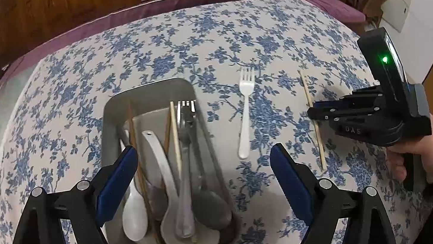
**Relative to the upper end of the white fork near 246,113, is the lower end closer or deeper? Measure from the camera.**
Closer.

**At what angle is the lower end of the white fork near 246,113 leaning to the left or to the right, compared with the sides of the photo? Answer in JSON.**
{"direction": "left", "degrees": 2}

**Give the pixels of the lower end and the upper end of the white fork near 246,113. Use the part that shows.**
243,159 and 247,67

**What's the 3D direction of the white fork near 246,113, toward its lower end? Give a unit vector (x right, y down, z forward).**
x=-0.13, y=0.84, z=-0.53

